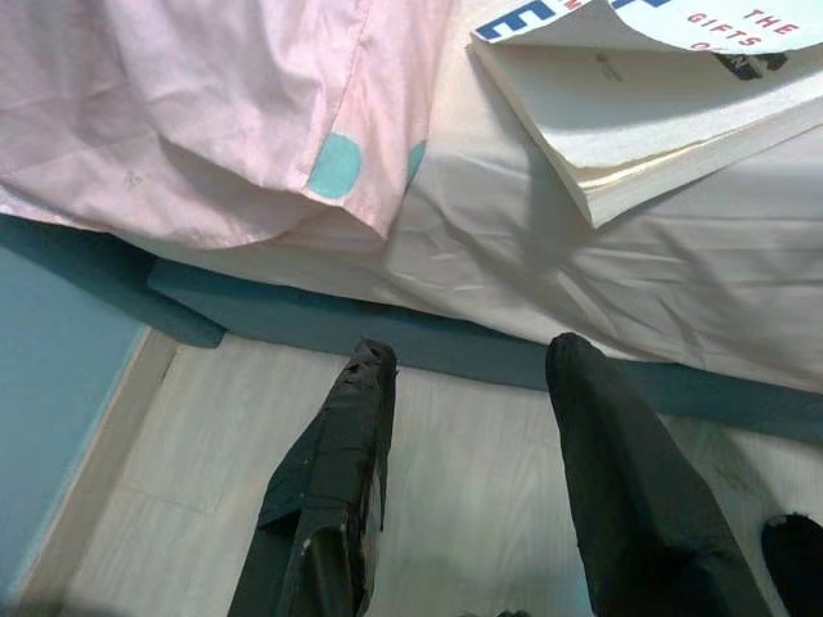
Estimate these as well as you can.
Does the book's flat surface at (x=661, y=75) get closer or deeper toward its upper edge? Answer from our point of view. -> deeper
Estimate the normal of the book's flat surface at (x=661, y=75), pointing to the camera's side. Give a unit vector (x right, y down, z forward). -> (-0.31, -0.34, -0.89)
